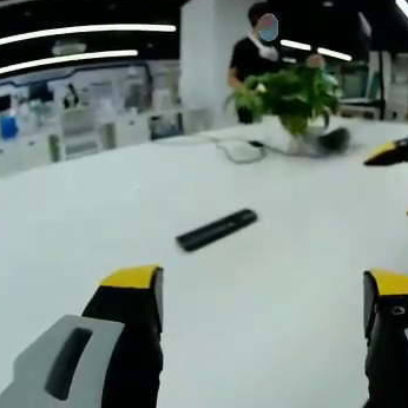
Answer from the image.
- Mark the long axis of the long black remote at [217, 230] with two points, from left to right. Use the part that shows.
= [180, 247] and [255, 212]
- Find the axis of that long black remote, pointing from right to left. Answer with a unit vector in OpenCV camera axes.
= x=-0.83, y=0.32, z=-0.45
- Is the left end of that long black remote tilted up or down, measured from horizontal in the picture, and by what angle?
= Down by 25°
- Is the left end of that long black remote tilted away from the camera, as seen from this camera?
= No
